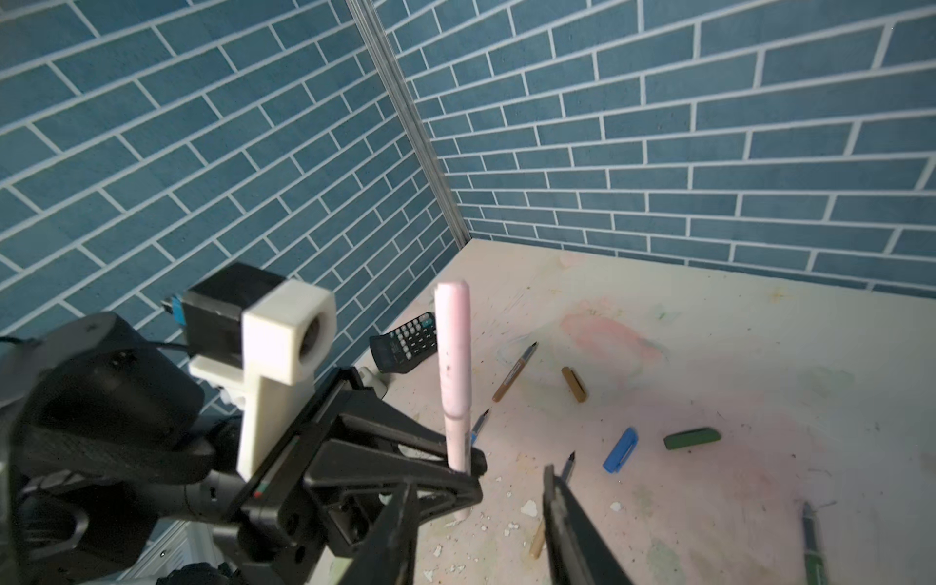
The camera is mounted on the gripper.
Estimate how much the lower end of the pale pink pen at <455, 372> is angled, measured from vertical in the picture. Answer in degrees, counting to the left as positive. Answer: -2
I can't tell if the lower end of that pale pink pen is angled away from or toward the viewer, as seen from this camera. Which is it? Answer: Away
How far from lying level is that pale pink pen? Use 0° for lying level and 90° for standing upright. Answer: 66 degrees
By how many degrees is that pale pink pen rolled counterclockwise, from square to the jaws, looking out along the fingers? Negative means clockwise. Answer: 0
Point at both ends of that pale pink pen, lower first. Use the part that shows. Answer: <459, 473> and <452, 281>
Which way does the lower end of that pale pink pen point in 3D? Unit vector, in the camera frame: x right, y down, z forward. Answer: [0.01, 0.89, 0.46]
